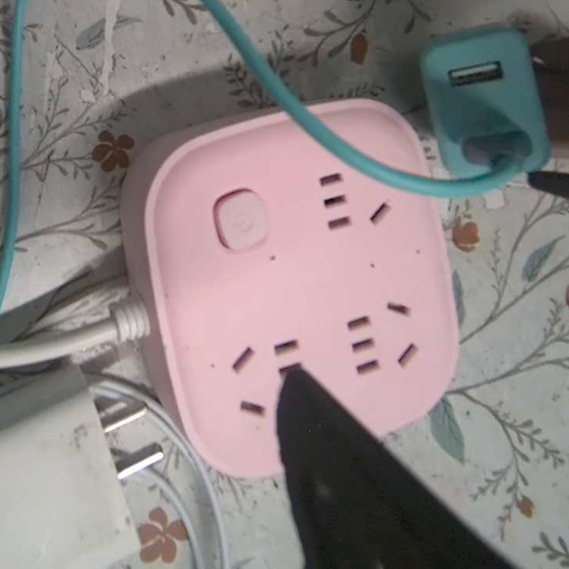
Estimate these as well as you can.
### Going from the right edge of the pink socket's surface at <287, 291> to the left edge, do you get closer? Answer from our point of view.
yes

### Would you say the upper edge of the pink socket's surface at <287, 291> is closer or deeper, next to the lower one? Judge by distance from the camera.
closer

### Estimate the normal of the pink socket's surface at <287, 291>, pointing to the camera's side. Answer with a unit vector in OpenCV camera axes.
x=0.53, y=0.23, z=-0.82

